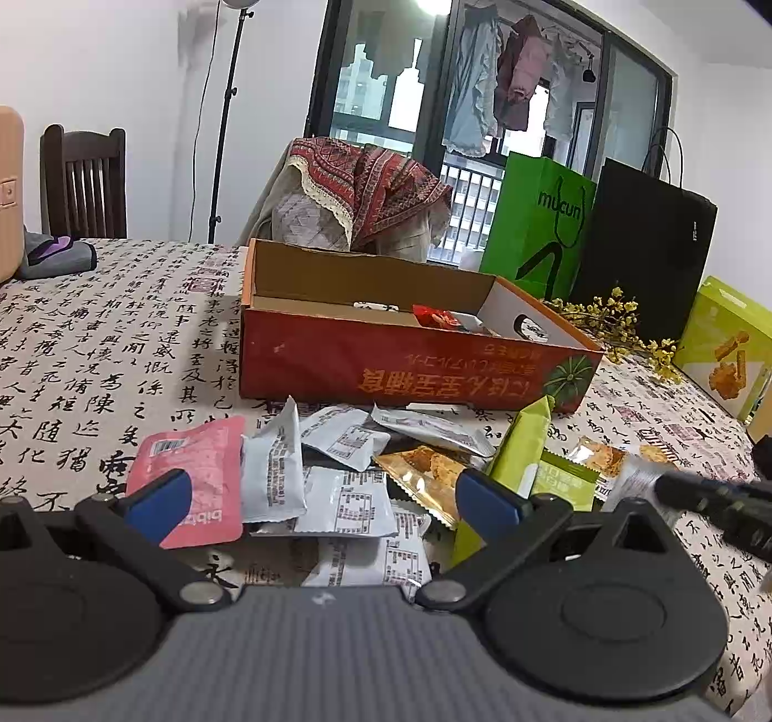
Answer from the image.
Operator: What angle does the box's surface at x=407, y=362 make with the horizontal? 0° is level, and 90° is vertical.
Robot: 87°.
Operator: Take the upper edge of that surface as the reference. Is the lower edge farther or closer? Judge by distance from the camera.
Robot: Farther.
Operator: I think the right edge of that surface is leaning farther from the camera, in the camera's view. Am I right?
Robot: Yes.
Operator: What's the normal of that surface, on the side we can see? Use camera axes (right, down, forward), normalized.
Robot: [0.25, 0.52, -0.82]
